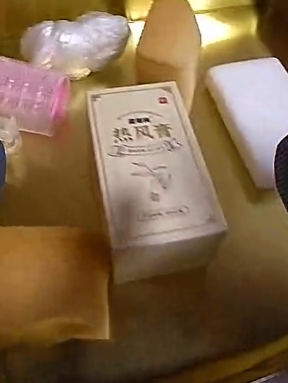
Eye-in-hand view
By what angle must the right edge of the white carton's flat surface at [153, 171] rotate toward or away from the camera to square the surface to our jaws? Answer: Turn it 2° toward the camera
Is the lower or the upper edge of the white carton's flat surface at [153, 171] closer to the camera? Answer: The lower edge
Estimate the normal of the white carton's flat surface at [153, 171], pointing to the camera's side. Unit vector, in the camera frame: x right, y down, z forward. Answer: x=0.06, y=-0.49, z=-0.87
